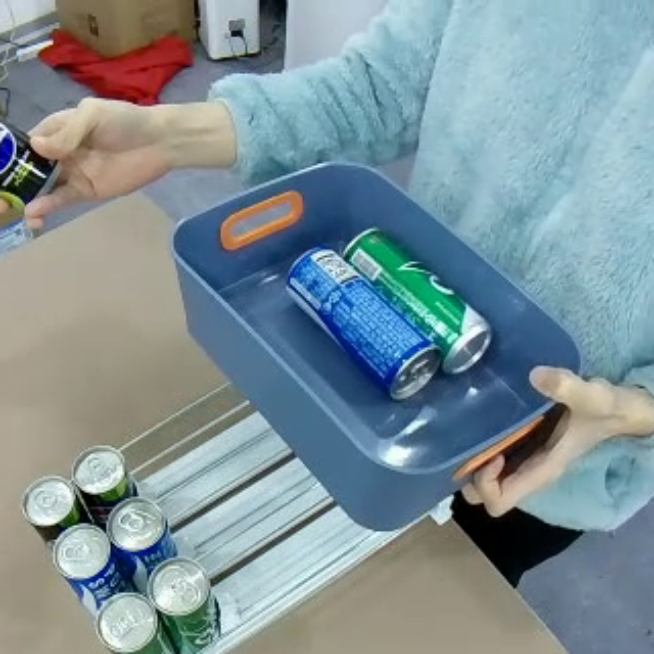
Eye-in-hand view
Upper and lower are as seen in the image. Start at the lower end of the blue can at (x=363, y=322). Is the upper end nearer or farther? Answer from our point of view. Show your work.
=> Ends: upper (x=301, y=258); lower (x=423, y=387)
Axis, lower to upper (right, down, forward): x=-0.60, y=-0.65, z=0.46
Result: Farther.
